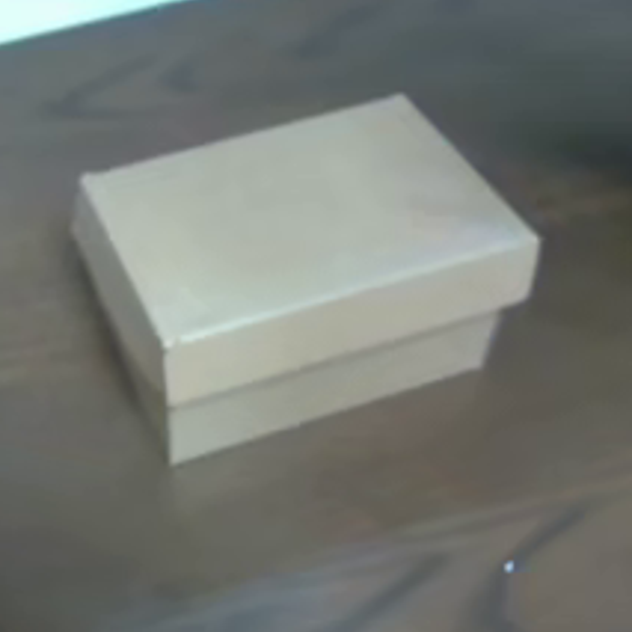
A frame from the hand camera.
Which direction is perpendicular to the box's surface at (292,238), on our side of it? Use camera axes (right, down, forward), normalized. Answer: x=0.07, y=-0.69, z=-0.72
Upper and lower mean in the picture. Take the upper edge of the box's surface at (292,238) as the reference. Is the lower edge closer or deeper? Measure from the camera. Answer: closer
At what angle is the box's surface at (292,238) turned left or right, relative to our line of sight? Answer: 4° right
